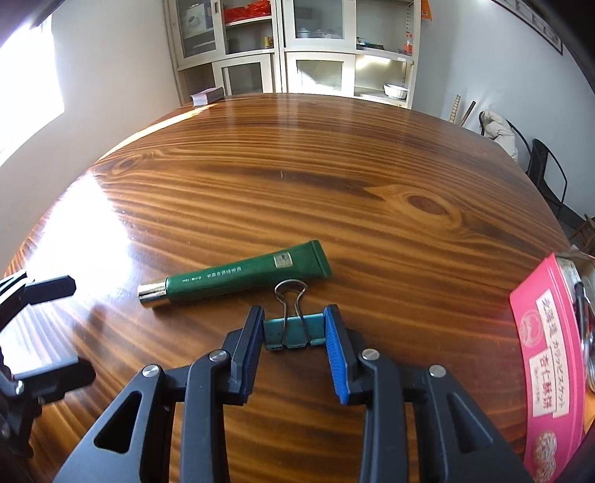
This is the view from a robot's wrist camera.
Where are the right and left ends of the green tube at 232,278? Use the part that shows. 327,255 and 139,298
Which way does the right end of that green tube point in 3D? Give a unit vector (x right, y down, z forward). x=0.96, y=-0.22, z=0.15
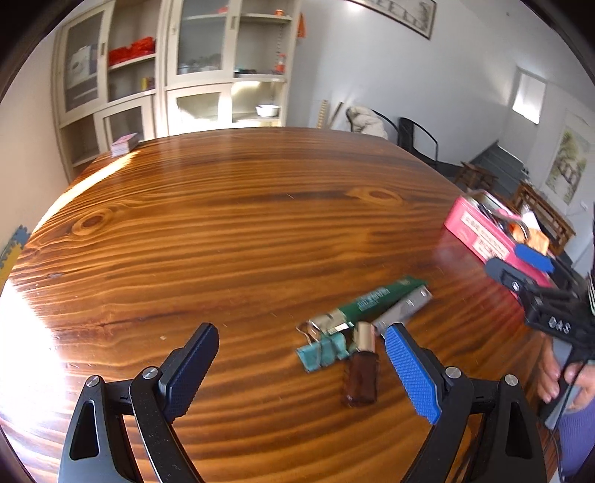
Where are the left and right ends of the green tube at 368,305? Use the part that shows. 312,331 and 423,275
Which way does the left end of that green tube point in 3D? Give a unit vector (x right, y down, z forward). x=-0.88, y=0.23, z=-0.42
